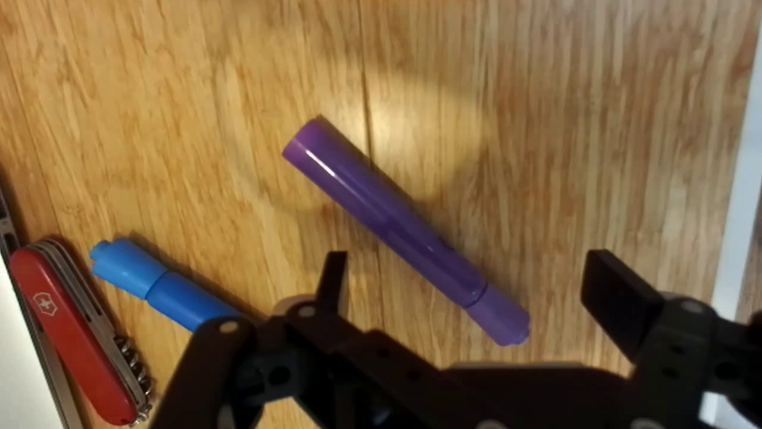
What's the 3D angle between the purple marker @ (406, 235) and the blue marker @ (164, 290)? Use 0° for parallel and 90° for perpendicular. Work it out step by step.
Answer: Ends: right (525, 339); left (293, 137)
Axis, left to right (right, down, forward): x=0.75, y=0.65, z=0.15
Other ends: right (230, 327); left (92, 248)
Other axis, left to right: x=0.85, y=0.53, z=0.07
Result: 10°
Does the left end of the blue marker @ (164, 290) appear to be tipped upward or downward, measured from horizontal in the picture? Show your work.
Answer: Ends: left (92, 248); right (230, 327)
Result: up
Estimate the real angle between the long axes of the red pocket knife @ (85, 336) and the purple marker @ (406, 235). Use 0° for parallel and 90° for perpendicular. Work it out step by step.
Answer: Ends: upper (32, 243); lower (137, 425)
Axis, lower to upper (right, down, forward): x=-0.37, y=-0.91, z=-0.18
Other ends: right (525, 339); left (293, 137)
Other axis, left to right: x=0.75, y=0.65, z=0.15
Result: 27°
